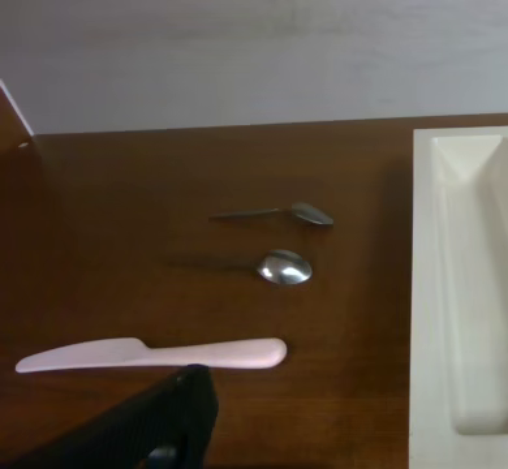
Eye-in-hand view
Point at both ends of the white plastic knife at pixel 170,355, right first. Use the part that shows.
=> 285,356 and 19,355
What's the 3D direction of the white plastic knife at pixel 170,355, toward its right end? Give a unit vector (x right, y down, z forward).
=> x=0.91, y=-0.02, z=-0.42
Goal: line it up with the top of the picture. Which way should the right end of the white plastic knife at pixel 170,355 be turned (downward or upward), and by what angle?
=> 0 degrees
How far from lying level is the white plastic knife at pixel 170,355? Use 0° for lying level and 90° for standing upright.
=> 0 degrees
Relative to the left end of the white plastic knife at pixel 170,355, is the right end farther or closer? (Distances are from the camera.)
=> Closer
